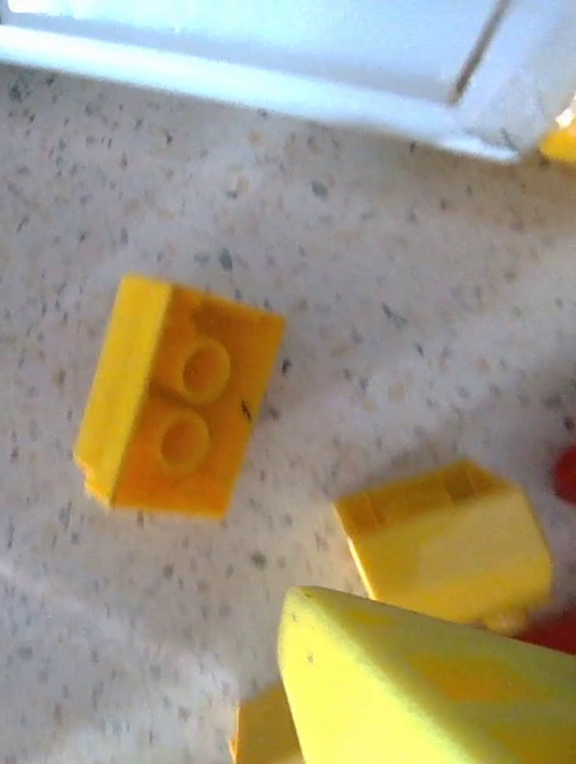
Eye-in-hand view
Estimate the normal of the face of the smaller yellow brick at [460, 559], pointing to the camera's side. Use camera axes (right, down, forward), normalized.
(0.03, 0.04, -1.00)
